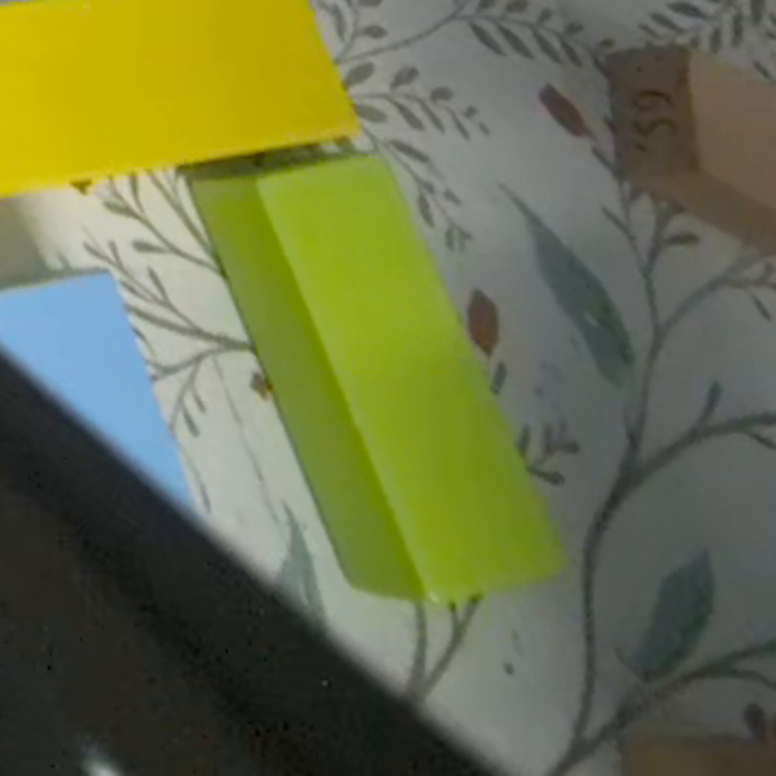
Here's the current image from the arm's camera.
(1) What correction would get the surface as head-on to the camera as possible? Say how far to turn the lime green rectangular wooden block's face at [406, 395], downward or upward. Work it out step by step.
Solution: Normal (right, down, forward): [0.73, -0.08, -0.68]
Result: turn it down by 7 deg
